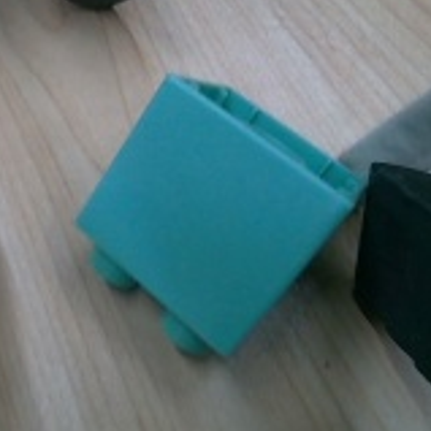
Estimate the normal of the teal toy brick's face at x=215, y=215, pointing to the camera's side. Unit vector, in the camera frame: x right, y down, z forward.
x=-0.30, y=0.08, z=-0.95
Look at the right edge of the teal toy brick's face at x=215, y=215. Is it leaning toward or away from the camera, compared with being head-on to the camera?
toward
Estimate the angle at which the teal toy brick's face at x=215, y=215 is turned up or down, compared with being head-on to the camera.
5 deg down
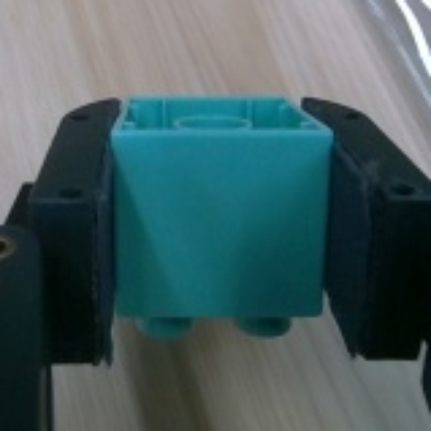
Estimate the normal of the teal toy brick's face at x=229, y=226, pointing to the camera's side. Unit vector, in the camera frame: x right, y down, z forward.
x=0.07, y=0.22, z=-0.97
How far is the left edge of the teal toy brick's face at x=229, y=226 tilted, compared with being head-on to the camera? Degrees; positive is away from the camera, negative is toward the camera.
-6
